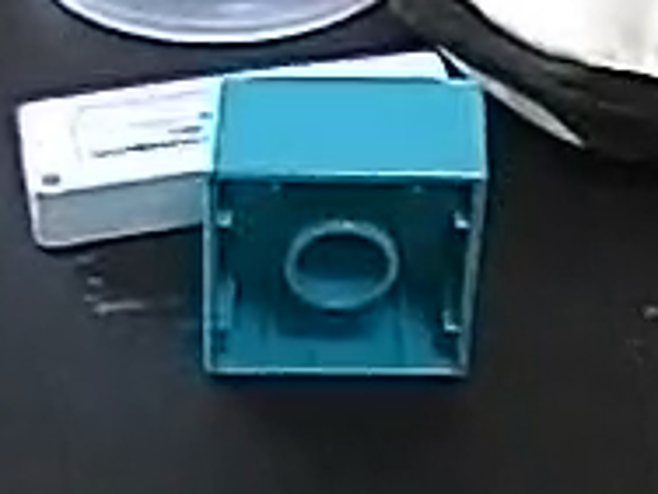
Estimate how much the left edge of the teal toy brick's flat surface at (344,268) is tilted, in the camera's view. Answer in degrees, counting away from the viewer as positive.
0

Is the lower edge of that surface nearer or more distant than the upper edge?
more distant

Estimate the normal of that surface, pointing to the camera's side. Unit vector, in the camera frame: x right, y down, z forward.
x=0.00, y=0.62, z=-0.78

